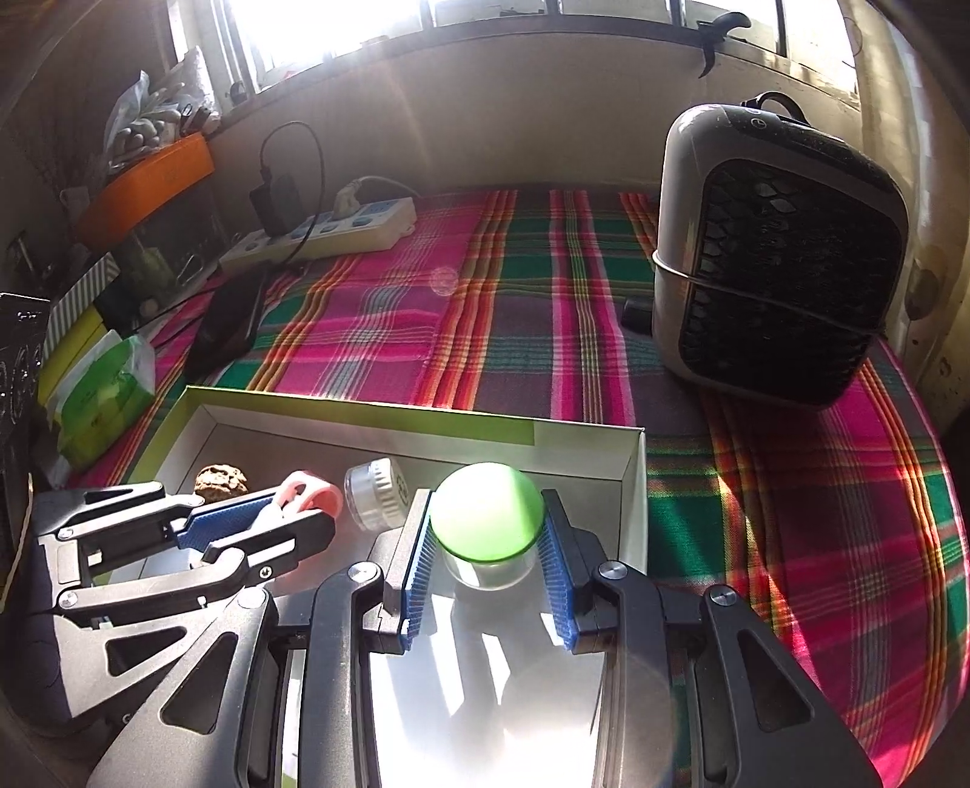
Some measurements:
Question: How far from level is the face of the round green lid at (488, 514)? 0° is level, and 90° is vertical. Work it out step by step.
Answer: Normal (right, down, forward): x=-0.08, y=-0.71, z=-0.70
Up: x=-0.13, y=-0.66, z=-0.74
Result: 5°.

